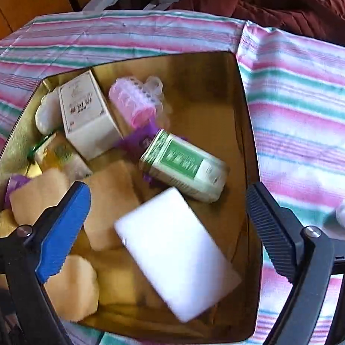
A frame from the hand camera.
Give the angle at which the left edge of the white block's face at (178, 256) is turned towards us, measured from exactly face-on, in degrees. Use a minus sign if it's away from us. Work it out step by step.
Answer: Normal (right, down, forward): (0.07, -0.32, -0.94)
Result: 6
